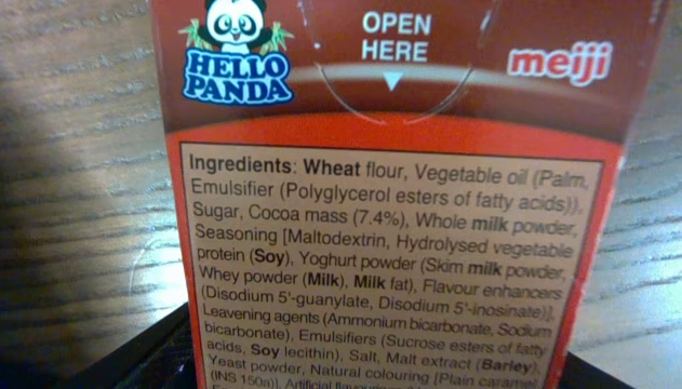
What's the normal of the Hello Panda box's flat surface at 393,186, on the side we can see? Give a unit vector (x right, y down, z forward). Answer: [-0.05, 0.25, -0.97]
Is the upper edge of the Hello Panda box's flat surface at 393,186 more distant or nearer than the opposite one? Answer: Nearer.
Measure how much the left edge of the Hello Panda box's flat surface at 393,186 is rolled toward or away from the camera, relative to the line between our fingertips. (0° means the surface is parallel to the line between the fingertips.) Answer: 4° away from the camera.
